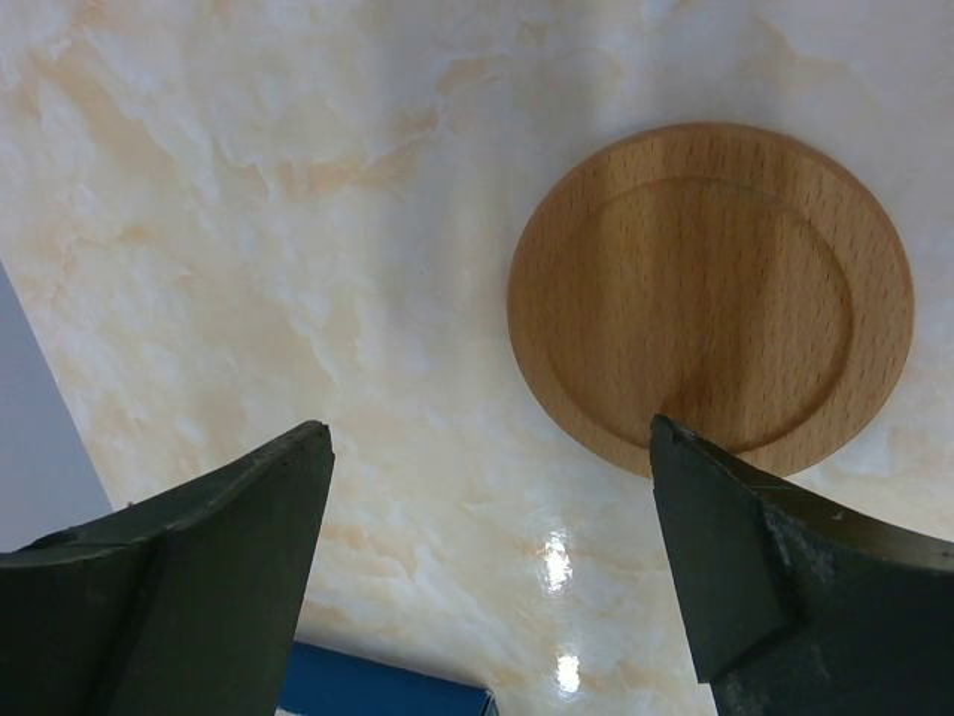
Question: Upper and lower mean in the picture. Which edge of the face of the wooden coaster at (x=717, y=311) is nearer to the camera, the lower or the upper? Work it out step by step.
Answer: Normal (right, down, forward): [-0.41, 0.39, -0.82]
Result: The upper edge

